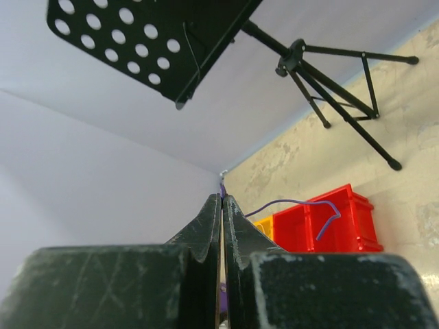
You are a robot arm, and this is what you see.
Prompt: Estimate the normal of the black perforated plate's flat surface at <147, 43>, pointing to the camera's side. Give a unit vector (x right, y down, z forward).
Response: [-0.12, 0.79, -0.60]

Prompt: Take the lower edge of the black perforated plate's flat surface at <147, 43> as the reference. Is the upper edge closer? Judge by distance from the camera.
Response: yes

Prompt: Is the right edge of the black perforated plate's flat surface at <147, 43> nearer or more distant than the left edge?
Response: nearer

